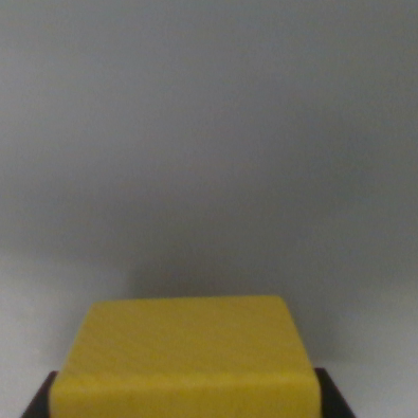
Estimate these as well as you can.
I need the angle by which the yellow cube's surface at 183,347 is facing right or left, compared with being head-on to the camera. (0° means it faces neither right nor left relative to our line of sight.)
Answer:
3 degrees left
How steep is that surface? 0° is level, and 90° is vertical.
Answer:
85 degrees
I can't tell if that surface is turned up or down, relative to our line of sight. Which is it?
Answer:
up
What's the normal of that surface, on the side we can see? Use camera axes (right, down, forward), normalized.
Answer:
[-0.02, -0.97, -0.25]
